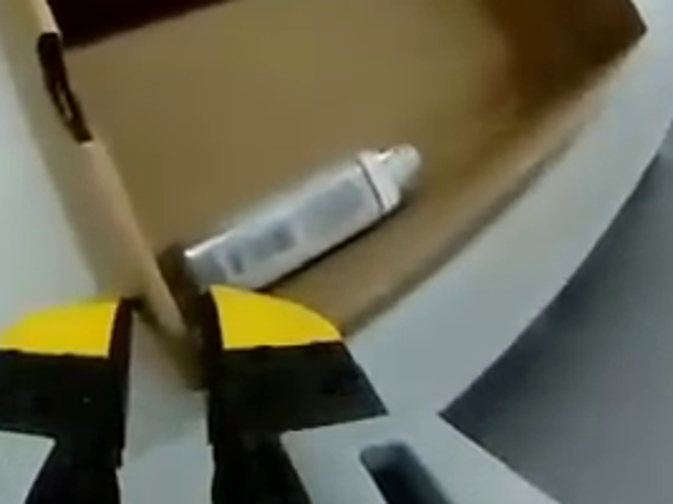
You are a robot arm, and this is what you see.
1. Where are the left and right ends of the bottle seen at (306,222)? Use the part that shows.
(187,278) and (421,158)
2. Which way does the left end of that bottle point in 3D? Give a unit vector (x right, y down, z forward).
(-0.75, 0.42, -0.51)
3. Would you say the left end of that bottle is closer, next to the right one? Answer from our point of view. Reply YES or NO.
YES
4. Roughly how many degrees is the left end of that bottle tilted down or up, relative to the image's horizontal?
down by 27°
